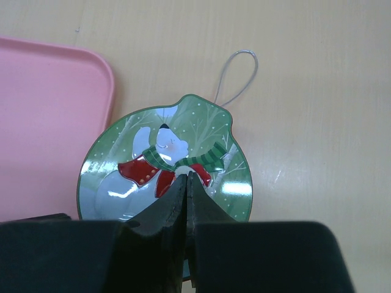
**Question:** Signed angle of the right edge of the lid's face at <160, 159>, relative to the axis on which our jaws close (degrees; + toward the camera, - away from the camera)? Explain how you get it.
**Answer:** Normal (right, down, forward): x=0.03, y=-0.25, z=-0.97
Line between the fingertips: x=1.00, y=-0.01, z=-0.01
Result: -3

